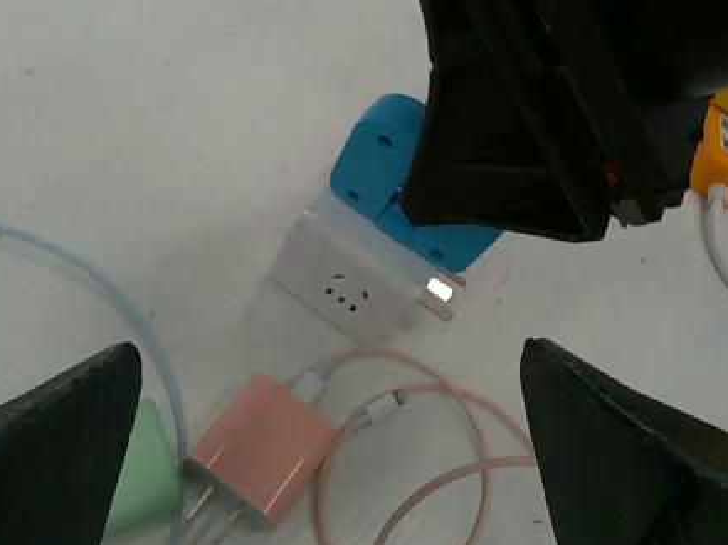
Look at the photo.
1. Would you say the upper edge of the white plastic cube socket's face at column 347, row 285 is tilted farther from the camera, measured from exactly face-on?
no
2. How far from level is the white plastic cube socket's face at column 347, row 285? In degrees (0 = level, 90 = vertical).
88°
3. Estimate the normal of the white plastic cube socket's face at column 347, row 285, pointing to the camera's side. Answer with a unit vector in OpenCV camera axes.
x=-0.46, y=0.68, z=-0.57
